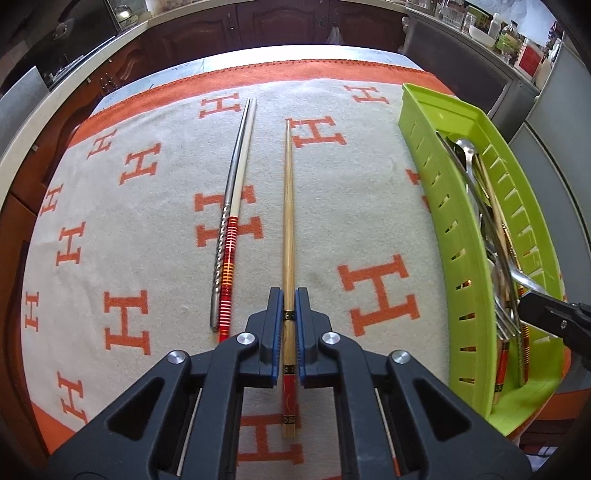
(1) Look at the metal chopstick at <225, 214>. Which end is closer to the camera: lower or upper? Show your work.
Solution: Ends: upper <249, 98>; lower <213, 331>
Axis, lower to upper (right, down, forward): (-0.02, -0.91, 0.42)
Result: Lower
